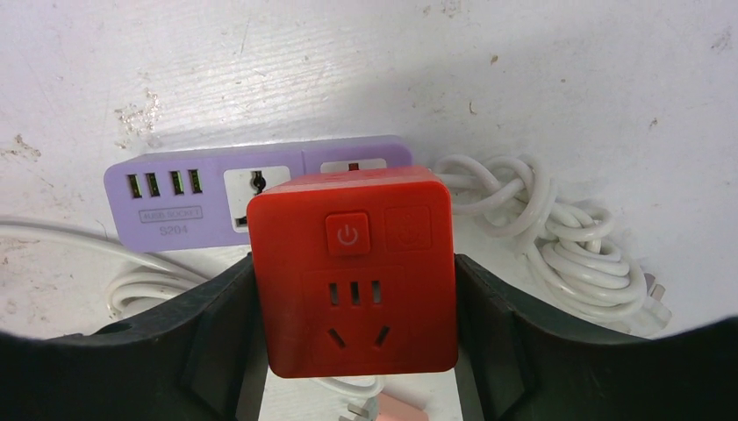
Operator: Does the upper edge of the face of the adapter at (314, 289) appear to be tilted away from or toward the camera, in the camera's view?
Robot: toward the camera
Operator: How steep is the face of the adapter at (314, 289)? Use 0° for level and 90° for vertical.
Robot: 12°
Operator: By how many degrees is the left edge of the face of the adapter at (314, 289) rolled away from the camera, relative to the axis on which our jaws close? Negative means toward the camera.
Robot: 3
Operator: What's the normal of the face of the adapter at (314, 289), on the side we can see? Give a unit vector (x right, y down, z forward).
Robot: (-0.04, 0.10, -0.99)
